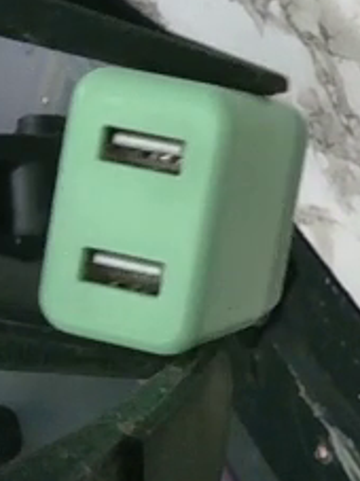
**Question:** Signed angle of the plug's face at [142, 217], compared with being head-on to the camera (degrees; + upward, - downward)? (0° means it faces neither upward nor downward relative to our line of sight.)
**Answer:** -3

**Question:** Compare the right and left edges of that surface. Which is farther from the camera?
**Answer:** Left.

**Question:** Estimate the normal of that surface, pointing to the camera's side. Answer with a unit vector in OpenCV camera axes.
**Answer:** x=-0.38, y=0.06, z=-0.92

